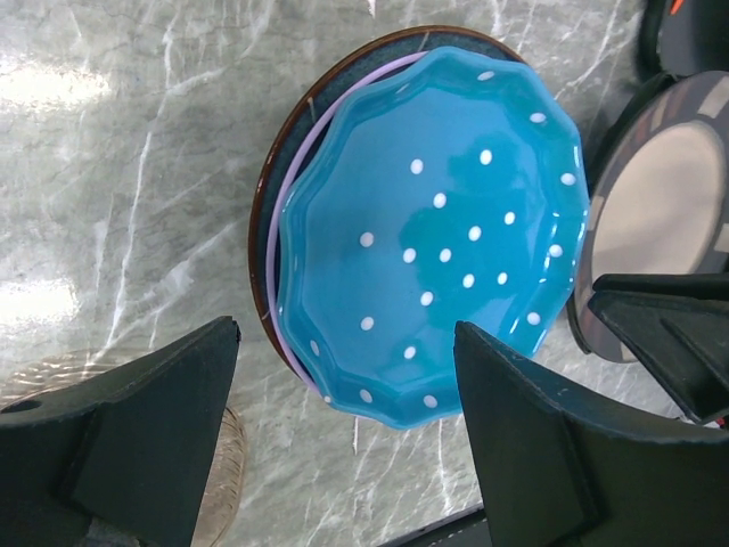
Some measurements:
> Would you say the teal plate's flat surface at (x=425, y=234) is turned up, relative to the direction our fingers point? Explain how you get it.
Normal (right, down, forward): x=0.48, y=0.28, z=-0.83
Fingers: x=0.01, y=-0.77, z=0.64
Result: Yes
